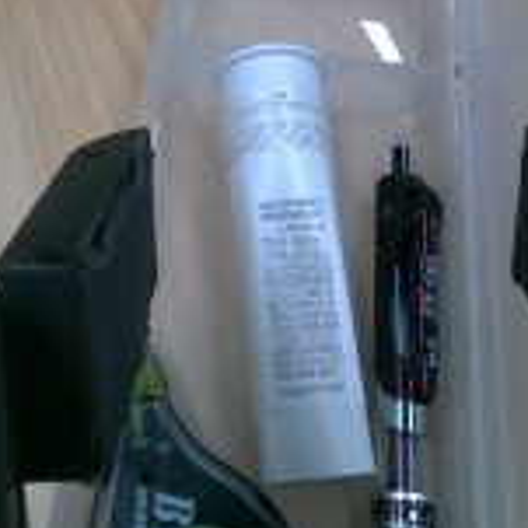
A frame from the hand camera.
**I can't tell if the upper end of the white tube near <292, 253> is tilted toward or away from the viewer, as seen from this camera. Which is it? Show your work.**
Ends: upper <262, 45>; lower <324, 479>
Axis, lower to upper (right, down, forward): x=-0.12, y=-0.96, z=0.25
Result: Away from the viewer.

